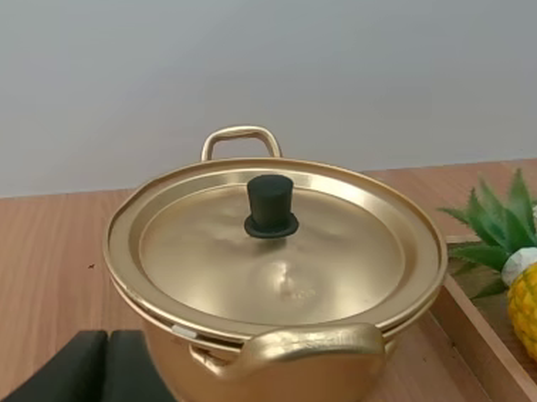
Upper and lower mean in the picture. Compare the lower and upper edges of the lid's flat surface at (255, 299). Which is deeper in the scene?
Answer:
The upper edge.
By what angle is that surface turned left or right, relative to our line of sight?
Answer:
Right by 3 degrees.
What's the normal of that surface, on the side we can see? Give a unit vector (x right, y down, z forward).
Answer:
[0.03, -0.87, -0.49]
